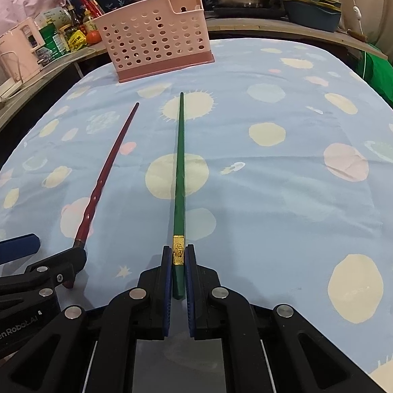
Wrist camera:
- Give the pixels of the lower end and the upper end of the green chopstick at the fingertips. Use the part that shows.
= (178, 299) and (181, 92)
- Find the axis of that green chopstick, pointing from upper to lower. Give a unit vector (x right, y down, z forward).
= x=0.03, y=0.80, z=-0.60
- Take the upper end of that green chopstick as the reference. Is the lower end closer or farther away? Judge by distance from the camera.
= closer
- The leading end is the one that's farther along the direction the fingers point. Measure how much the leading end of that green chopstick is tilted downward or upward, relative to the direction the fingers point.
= up by 39°
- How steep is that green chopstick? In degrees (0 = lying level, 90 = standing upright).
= 2°
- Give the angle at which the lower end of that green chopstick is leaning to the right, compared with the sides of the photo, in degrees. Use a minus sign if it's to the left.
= -1
